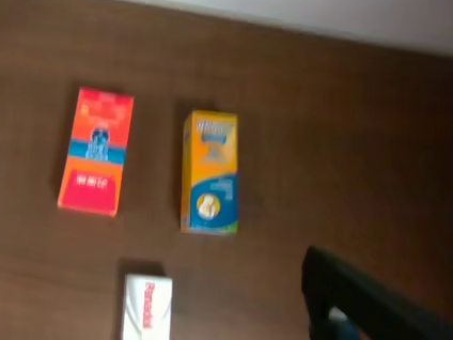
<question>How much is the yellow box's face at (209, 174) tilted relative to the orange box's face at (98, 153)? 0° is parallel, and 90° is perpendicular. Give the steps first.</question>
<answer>Normal (right, down, forward): [0.35, -0.20, -0.92]
Other normal: [0.37, -0.20, -0.91]
Result: 2°</answer>
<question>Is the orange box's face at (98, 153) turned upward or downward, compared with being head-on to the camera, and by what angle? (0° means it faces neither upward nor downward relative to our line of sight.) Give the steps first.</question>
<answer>Normal (right, down, forward): [0.37, -0.20, -0.91]
Result: 14° up</answer>
